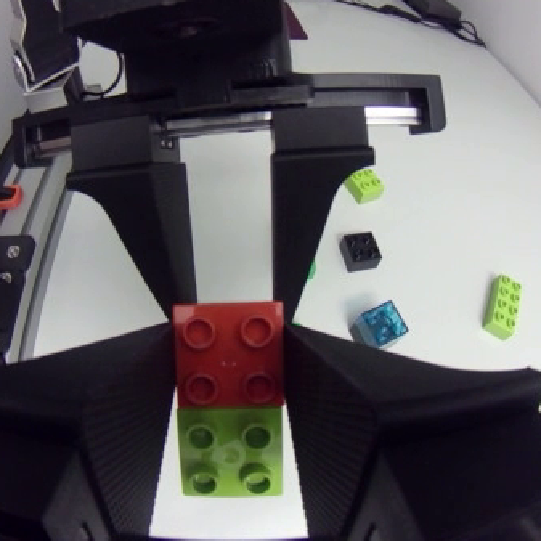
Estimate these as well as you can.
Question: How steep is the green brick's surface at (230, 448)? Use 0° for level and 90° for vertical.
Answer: 21 degrees

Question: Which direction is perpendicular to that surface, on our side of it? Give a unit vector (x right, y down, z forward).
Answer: (0.07, -0.15, -0.99)

